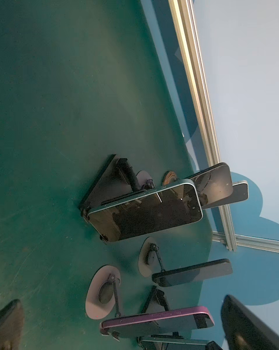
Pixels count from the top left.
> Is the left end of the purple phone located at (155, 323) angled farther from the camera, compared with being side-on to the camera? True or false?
True
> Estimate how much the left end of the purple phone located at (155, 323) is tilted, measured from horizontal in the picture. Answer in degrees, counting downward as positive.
7
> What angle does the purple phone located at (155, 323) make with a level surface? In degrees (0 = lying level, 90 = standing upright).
62 deg
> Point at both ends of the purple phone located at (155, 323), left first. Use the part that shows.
(99, 330) and (212, 316)
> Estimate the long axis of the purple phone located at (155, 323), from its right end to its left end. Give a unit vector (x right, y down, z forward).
(-0.93, 0.32, 0.19)
